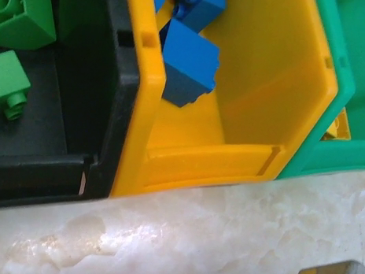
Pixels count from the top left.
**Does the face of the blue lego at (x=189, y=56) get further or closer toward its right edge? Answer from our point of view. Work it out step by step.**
Normal (right, down, forward): [0.56, -0.25, -0.79]
Result: Further.

